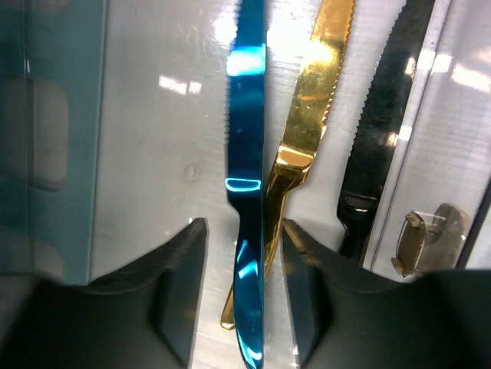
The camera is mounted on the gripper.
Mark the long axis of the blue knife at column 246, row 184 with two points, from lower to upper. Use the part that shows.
column 250, row 368 and column 242, row 0
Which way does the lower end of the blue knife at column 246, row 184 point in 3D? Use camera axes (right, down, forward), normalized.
x=0.02, y=0.99, z=0.10
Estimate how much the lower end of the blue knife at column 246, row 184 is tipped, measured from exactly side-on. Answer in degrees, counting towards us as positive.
-8
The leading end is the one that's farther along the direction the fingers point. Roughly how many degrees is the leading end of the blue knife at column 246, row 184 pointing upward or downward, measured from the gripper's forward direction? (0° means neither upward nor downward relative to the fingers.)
47 degrees up
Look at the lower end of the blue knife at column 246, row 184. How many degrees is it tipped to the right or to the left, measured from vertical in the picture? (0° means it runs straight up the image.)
1 degree right
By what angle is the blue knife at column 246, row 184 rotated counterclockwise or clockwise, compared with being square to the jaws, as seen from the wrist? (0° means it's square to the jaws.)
1 degree CCW
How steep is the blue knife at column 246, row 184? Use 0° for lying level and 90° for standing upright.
6 degrees
